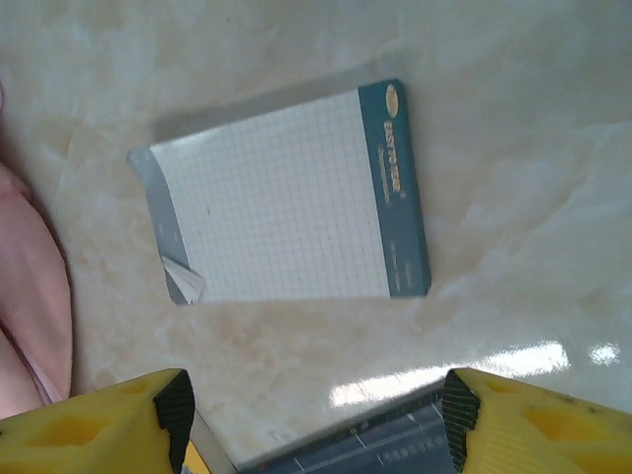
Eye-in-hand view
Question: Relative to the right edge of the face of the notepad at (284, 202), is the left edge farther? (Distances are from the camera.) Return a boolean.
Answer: true

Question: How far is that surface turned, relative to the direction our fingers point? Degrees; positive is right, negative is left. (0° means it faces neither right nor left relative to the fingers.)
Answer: -22

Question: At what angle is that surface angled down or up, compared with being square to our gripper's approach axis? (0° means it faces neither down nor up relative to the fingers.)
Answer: up by 7 degrees

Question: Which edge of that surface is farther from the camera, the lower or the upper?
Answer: the lower edge

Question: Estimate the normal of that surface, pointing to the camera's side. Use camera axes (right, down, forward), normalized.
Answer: (-0.37, 0.29, -0.88)

